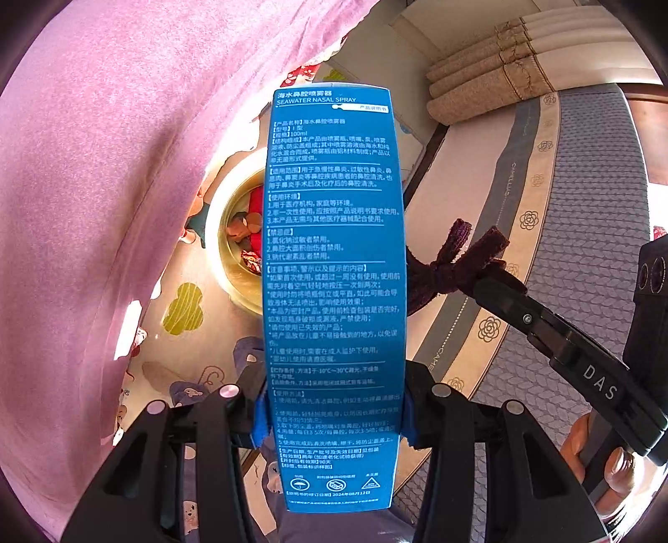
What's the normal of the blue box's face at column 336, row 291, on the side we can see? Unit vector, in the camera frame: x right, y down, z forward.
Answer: x=0.06, y=-0.04, z=-1.00
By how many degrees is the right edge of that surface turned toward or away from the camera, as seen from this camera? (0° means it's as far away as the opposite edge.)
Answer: 4° away
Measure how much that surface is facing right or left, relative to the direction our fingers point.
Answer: 3° right
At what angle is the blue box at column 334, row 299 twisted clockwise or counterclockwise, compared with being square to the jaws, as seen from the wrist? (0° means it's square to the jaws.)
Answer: 1° counterclockwise
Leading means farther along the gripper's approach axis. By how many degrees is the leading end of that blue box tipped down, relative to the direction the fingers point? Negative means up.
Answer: -74
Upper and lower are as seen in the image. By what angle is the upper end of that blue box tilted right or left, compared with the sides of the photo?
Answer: 1° left
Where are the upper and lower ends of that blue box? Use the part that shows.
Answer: column 332, row 83 and column 337, row 514
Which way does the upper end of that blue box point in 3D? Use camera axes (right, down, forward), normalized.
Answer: x=-0.01, y=-1.00, z=0.04
